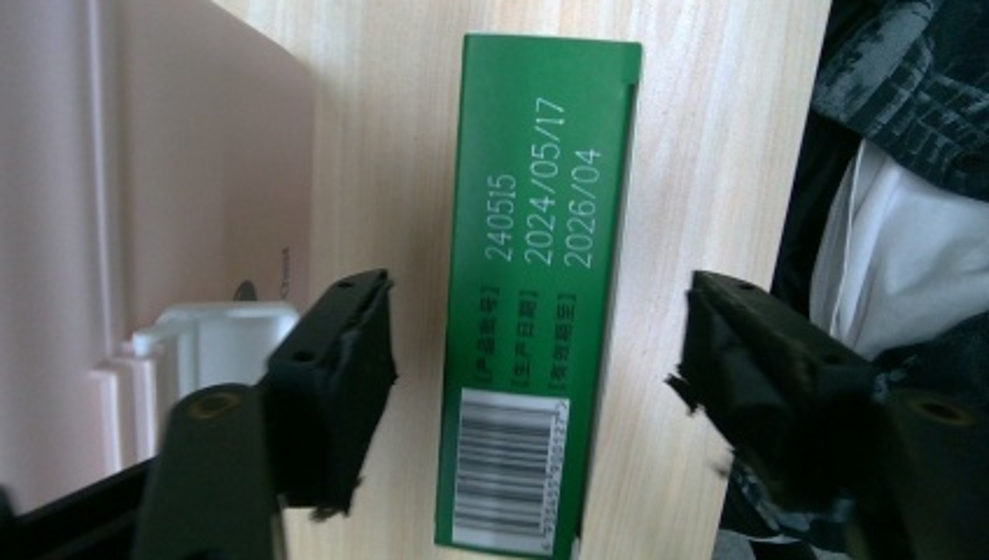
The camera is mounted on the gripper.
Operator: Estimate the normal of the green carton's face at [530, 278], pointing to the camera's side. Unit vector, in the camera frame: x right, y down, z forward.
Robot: x=-0.11, y=0.13, z=-0.99
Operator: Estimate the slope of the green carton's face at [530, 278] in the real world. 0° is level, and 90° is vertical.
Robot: 6 degrees.
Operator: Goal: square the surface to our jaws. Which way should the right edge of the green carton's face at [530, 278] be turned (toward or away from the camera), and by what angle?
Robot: Turn it 6 degrees away from the camera.
